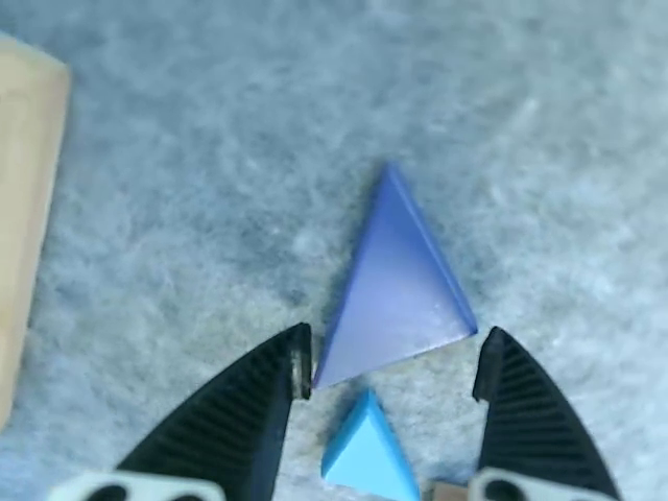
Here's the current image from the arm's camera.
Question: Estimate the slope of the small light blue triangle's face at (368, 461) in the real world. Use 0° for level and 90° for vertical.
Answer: 2°.

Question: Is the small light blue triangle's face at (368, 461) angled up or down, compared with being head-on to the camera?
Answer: Down.

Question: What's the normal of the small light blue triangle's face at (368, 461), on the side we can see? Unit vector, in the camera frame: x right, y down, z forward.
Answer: (-0.04, 0.48, -0.88)

